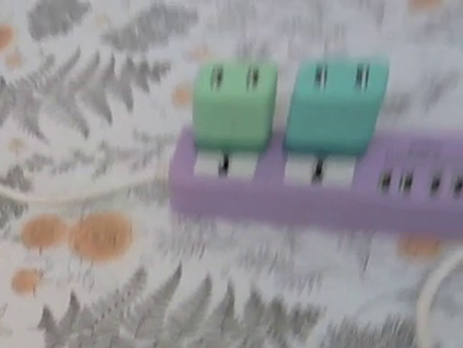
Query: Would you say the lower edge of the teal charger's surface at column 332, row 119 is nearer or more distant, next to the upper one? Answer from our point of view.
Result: more distant
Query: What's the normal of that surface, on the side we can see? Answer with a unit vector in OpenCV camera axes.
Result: x=-0.14, y=0.70, z=-0.70
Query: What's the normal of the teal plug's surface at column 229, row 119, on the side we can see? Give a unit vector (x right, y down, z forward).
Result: x=-0.12, y=0.72, z=-0.69
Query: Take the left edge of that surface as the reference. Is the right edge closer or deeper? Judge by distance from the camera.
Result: closer
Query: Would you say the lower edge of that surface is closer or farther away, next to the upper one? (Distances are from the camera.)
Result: farther away
